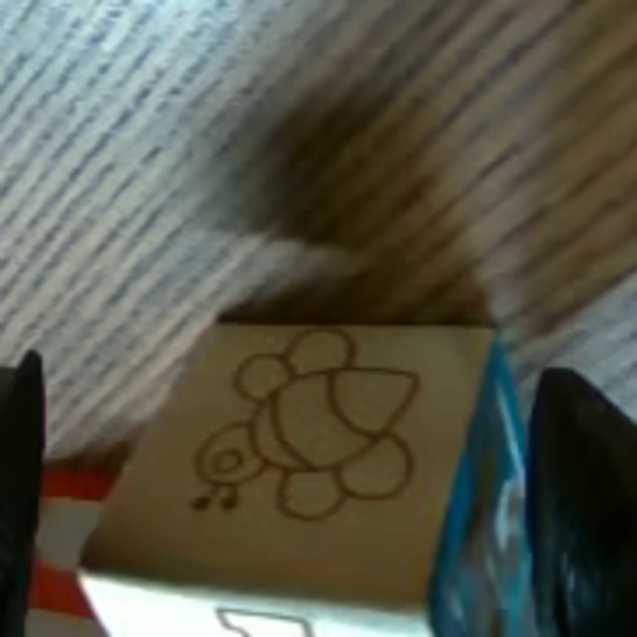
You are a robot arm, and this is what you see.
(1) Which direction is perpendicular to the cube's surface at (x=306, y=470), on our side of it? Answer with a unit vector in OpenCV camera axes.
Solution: (-0.20, -0.74, -0.64)
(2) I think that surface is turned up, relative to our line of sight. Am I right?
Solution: Yes
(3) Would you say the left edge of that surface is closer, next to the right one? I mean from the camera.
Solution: No
